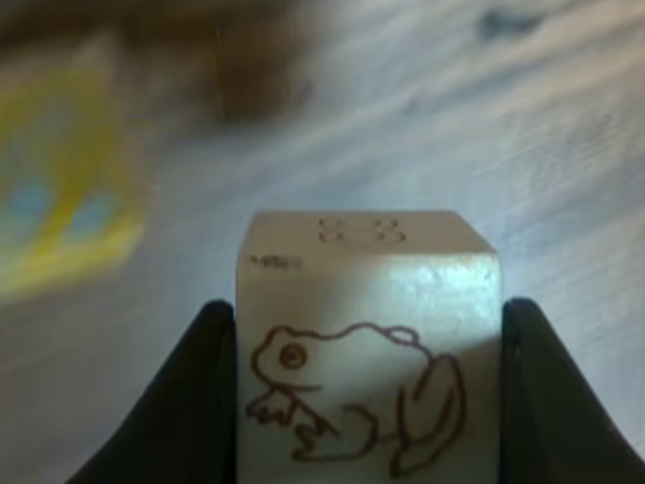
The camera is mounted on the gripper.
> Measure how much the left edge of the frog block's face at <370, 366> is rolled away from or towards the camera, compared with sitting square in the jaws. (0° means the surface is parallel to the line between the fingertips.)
5 deg towards.
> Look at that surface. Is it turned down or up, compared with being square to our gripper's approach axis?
Up.
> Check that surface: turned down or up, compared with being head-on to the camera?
Down.
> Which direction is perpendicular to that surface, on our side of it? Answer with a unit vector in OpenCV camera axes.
[0.05, 0.26, -0.96]
